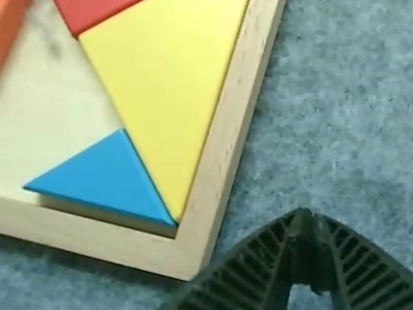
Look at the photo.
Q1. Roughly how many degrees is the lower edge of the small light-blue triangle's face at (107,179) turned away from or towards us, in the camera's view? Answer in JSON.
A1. {"direction": "towards", "degrees": 8}

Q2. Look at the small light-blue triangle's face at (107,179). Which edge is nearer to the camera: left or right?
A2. Right.

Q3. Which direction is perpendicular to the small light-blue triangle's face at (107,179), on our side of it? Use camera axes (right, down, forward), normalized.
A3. [-0.27, -0.16, -0.95]

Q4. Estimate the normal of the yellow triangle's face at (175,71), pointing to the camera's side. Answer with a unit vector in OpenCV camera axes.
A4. [-0.26, -0.17, -0.95]

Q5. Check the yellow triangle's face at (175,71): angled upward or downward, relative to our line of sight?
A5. Up.

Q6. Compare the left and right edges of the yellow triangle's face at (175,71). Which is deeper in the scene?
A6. Left.

